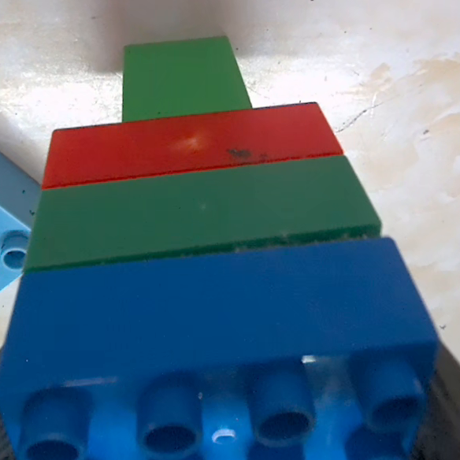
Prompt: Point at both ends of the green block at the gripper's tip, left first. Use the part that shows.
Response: (24, 237) and (374, 190)

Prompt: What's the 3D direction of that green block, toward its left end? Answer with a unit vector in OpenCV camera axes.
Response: (-0.98, 0.13, -0.15)

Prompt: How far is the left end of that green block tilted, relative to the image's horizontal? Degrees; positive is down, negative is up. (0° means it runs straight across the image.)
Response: 8

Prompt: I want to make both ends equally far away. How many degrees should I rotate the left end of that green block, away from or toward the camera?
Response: turn it 7 degrees away from the camera

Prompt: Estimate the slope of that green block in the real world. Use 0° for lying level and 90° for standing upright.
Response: 1 degree

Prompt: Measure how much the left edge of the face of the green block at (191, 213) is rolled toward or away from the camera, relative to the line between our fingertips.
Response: 0 degrees

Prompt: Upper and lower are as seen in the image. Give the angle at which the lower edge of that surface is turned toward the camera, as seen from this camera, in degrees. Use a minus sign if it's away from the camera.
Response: 47

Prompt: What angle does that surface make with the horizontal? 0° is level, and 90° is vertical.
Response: 89 degrees

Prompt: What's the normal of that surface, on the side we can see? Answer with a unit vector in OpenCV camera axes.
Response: (0.01, -0.72, -0.70)

